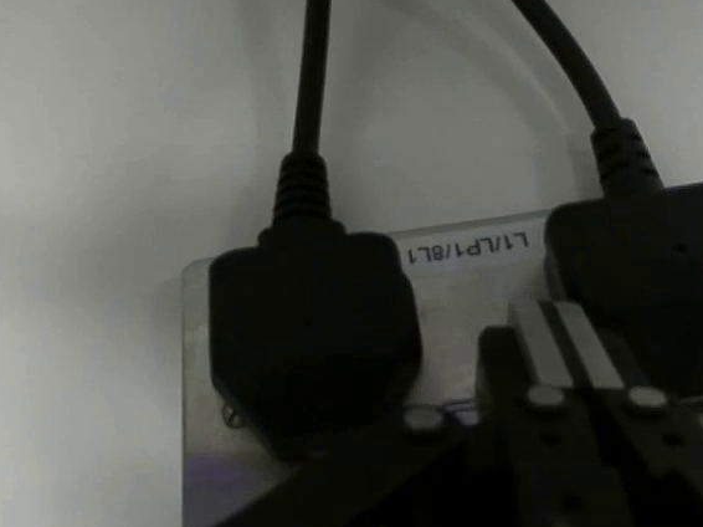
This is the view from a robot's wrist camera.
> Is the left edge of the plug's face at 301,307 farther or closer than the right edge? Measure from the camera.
Farther.
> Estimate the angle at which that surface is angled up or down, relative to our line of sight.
Up by 30°.
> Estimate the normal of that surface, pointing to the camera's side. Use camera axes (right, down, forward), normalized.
x=-0.08, y=-0.54, z=-0.84
